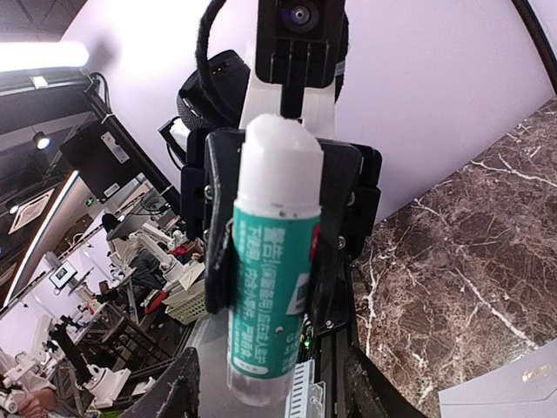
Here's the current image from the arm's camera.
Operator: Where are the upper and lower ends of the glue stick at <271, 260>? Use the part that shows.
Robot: <286, 115> and <255, 405>
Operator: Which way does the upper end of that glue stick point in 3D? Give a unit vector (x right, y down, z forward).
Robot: x=0.10, y=-0.97, z=-0.24
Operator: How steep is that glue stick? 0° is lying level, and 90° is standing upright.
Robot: 46°
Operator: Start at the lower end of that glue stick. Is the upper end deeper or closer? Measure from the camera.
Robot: closer
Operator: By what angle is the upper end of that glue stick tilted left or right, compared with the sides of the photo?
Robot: right by 6°
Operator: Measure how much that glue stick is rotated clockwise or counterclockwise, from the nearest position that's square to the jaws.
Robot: clockwise by 6°
